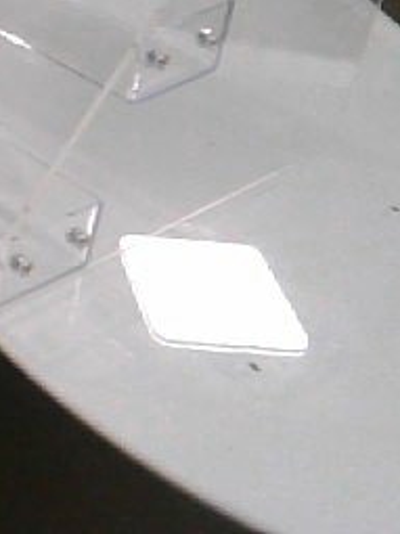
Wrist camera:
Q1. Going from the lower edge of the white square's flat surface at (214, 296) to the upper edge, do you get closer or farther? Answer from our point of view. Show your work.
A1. Normal (right, down, forward): [0.25, -0.79, -0.56]
Result: farther

